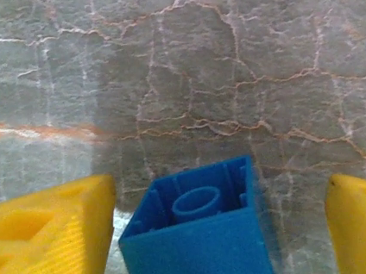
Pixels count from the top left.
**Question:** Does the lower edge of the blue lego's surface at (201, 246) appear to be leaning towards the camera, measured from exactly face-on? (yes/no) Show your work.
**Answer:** Normal (right, down, forward): [-0.17, 0.29, -0.94]
Result: No.

